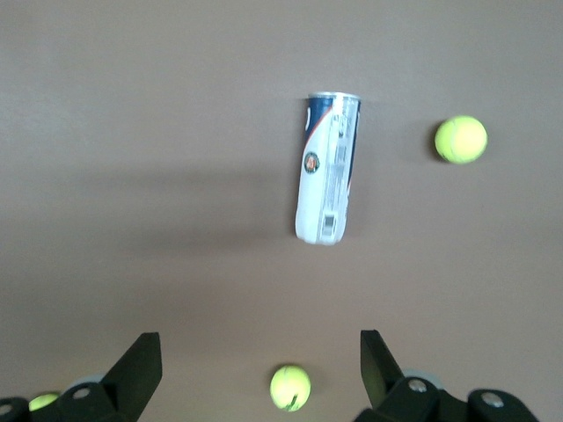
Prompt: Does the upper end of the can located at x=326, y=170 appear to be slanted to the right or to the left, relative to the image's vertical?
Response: right

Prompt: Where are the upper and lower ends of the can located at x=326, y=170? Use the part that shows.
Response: x=337, y=92 and x=316, y=244

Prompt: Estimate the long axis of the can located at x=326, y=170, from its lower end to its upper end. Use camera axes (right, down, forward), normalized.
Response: [0.11, -0.97, -0.23]

